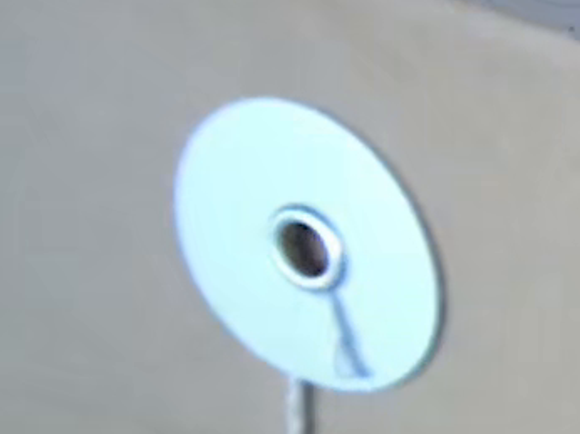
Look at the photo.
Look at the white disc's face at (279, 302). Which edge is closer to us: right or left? right
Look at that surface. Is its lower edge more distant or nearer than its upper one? more distant
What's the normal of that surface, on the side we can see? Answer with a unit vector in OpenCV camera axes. x=-0.76, y=0.22, z=-0.61
